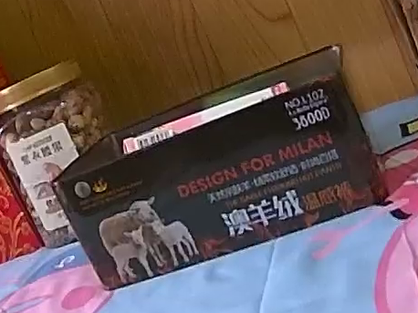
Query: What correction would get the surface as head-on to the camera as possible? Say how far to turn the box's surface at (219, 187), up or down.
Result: Turn it 20° up
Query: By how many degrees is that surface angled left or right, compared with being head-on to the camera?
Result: 10° left
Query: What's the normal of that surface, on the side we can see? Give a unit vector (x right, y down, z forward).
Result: (-0.17, 0.30, -0.94)
